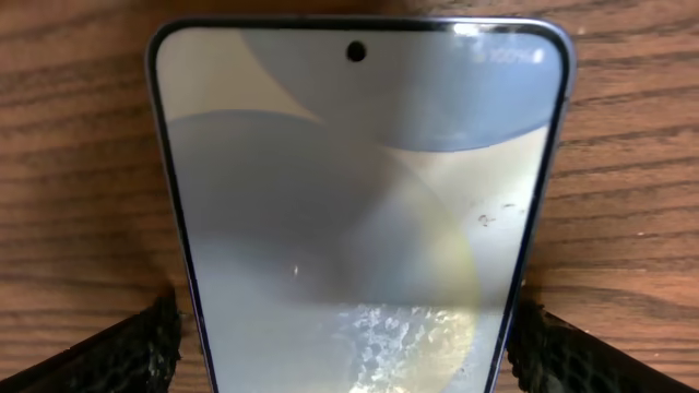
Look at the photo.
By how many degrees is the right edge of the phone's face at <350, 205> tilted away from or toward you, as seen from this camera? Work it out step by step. Normal (right, down, forward): (-0.02, 0.40, -0.92)
Result: 1° toward me
